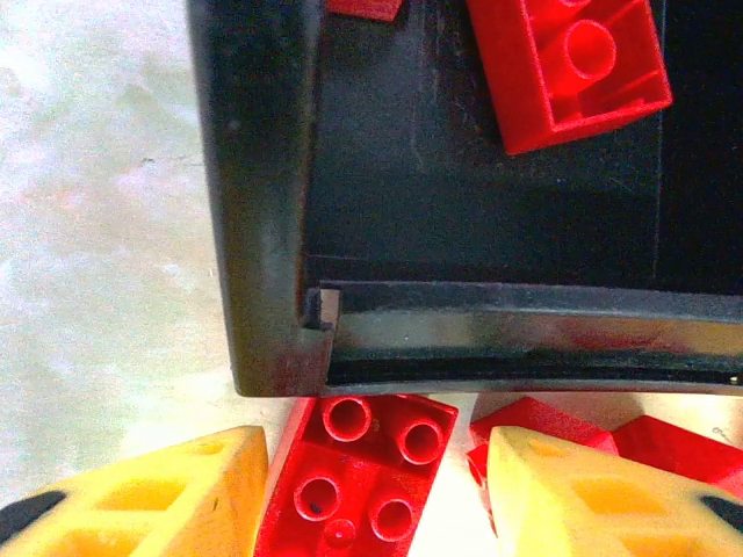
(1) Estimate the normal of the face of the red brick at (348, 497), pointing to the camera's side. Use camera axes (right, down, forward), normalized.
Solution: [0.17, 0.00, -0.98]
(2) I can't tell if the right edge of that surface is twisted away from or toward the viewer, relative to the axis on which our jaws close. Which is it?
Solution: Away.
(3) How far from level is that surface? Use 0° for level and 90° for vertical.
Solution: 0°.
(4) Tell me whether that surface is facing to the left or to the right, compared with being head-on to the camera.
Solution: Right.
